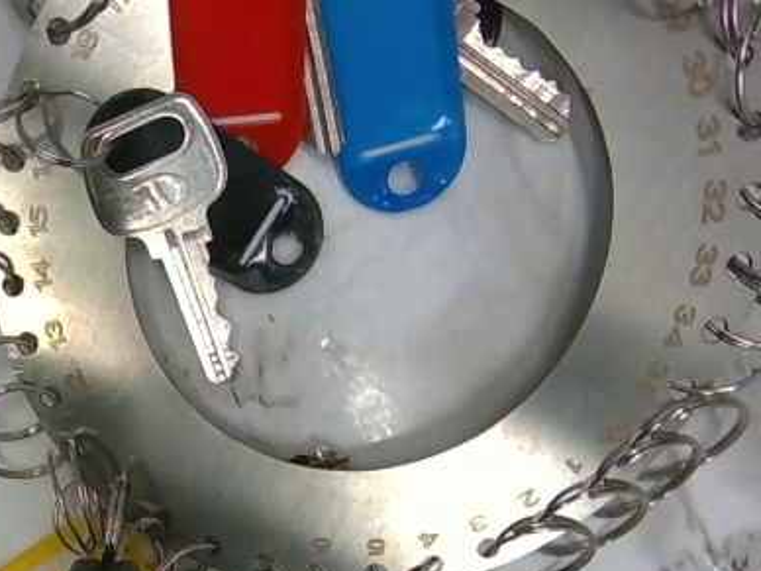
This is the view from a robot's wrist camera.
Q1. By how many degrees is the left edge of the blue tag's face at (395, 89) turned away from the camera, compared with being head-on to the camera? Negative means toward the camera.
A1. -5

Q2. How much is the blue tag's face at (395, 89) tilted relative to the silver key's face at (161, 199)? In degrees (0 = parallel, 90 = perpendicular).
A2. 17 degrees

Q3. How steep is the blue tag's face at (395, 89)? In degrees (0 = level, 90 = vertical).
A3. 8 degrees

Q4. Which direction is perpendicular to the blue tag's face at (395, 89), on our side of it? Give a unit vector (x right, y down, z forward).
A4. (0.08, 0.03, -1.00)

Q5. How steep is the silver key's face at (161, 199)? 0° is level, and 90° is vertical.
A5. 11 degrees

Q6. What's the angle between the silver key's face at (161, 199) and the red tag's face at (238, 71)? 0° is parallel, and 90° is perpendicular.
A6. 14 degrees

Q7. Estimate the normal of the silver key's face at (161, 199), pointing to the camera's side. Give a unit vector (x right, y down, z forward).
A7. (0.27, 0.24, -0.93)

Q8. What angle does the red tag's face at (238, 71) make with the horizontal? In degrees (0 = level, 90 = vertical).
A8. 4 degrees

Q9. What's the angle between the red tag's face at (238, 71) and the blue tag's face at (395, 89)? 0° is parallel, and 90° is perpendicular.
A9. 5 degrees

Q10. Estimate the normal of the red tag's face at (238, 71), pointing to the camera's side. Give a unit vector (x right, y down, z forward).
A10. (0.17, 0.02, -0.99)

